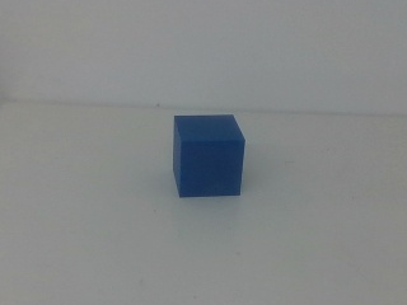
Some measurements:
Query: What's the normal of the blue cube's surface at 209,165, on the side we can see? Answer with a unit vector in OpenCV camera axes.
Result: [0.10, 0.56, -0.82]
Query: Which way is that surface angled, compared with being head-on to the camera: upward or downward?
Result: Down
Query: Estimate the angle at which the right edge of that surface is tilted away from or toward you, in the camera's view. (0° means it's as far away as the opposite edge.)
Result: 8 degrees away
